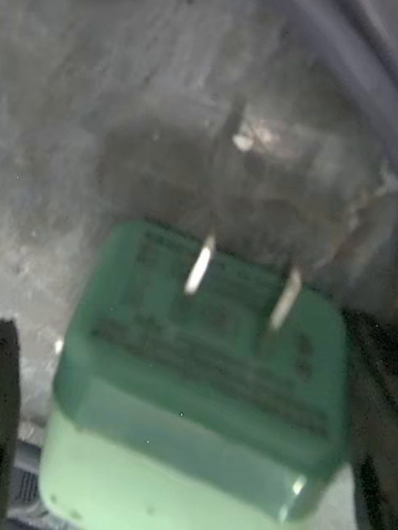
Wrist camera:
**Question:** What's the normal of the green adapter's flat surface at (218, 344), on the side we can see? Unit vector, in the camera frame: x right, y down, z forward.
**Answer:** x=0.22, y=-0.50, z=-0.84

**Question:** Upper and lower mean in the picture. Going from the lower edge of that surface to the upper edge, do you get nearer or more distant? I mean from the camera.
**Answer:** more distant

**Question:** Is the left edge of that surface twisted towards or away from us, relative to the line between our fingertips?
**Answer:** towards

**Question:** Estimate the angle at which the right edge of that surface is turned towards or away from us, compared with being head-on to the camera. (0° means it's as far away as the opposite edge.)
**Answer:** 16° away

